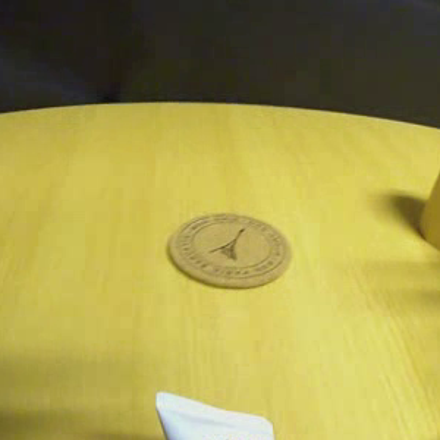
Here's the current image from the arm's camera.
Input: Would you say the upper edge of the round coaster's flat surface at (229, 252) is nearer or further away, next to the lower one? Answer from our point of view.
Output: further away
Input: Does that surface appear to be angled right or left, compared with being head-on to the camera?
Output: right
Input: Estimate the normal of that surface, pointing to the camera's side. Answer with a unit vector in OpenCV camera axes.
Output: [0.09, -0.82, -0.57]
